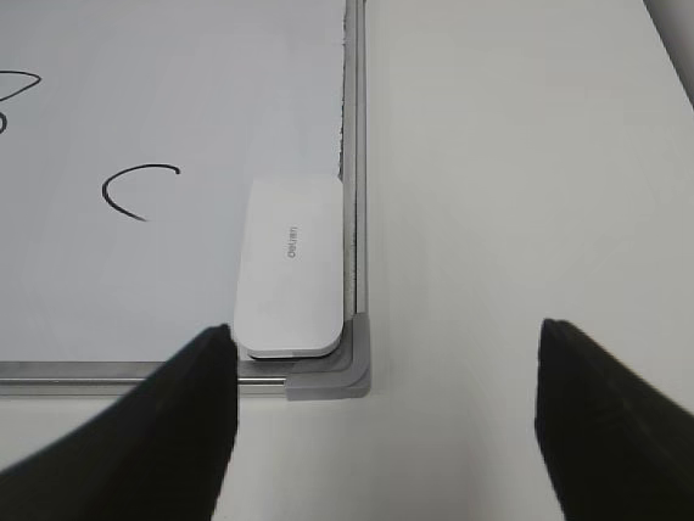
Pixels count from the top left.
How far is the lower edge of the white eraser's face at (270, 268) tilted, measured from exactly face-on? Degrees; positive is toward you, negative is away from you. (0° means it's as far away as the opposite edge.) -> 40
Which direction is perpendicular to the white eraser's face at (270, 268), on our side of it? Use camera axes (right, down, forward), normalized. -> [-0.02, -0.64, -0.77]
